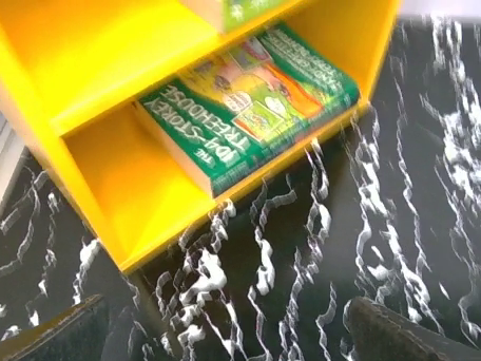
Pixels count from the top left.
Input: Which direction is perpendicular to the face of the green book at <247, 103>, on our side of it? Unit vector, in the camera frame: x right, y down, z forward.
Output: (0.03, -0.55, -0.83)
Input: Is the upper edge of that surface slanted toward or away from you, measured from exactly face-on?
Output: Away
